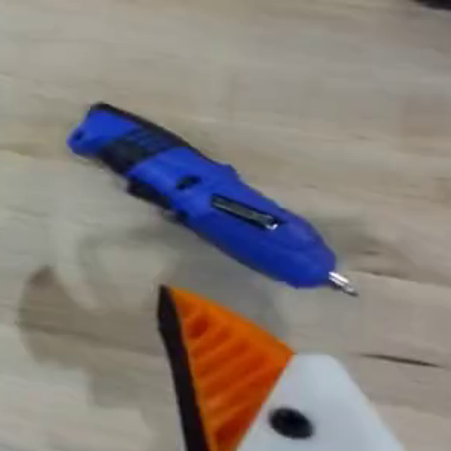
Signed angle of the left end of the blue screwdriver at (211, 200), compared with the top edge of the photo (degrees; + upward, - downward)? 33
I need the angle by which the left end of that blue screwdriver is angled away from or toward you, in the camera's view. 4° toward
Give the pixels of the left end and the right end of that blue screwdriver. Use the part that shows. (83, 116) and (356, 295)
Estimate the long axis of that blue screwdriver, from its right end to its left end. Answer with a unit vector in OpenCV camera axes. [-0.81, -0.58, -0.11]
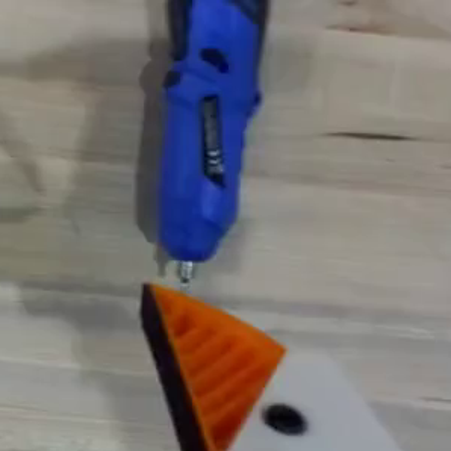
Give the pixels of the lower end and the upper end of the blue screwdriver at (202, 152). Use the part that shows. (183, 288) and (223, 0)
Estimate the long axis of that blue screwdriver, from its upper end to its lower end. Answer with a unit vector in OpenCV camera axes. [-0.13, 0.98, 0.14]
